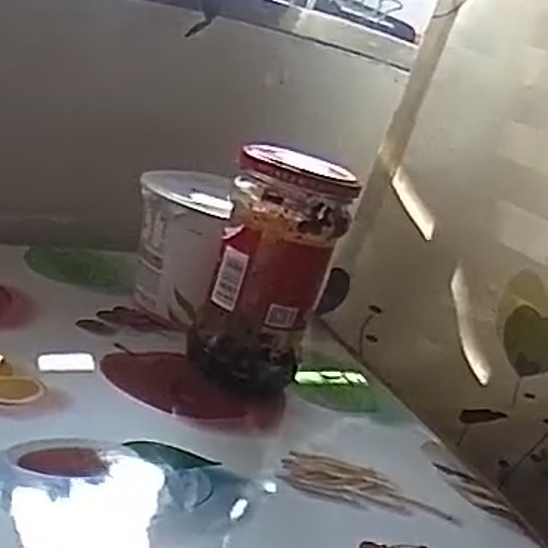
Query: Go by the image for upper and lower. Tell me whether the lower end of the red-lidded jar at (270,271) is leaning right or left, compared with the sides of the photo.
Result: left
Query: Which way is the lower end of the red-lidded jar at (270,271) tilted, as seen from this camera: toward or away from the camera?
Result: away
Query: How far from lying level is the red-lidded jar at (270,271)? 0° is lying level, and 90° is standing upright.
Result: 89°
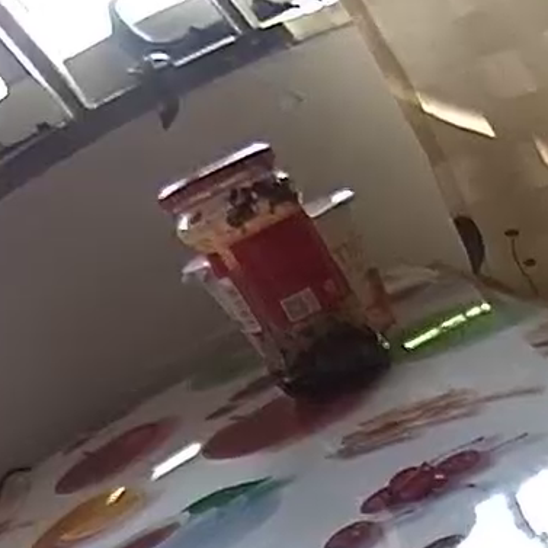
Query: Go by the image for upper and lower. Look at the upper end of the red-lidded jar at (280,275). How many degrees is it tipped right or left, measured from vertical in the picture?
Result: 28° left
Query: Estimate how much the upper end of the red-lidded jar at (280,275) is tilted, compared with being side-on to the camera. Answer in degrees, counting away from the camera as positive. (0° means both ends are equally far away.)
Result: -7
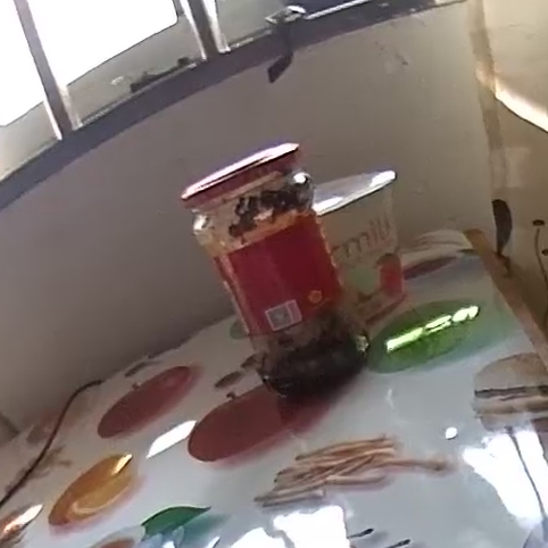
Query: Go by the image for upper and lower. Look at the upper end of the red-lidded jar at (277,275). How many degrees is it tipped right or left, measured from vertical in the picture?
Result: 20° left
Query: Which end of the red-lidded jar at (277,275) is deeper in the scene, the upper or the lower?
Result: lower
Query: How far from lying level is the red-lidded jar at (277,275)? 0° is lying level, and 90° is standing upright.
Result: 87°
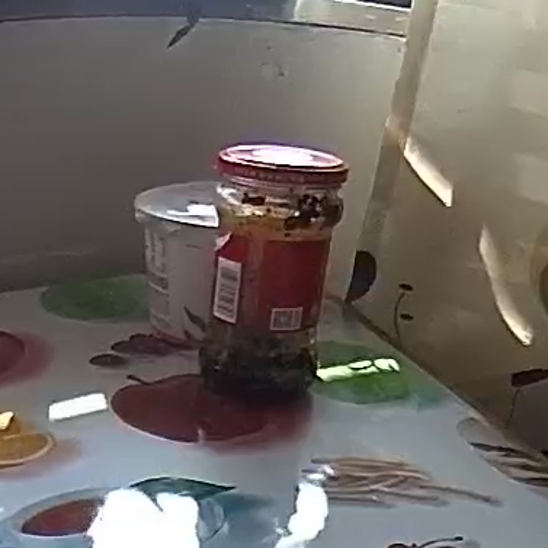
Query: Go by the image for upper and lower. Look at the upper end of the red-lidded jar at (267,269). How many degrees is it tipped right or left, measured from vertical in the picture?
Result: 6° right
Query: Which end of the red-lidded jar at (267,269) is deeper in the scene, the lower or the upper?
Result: lower
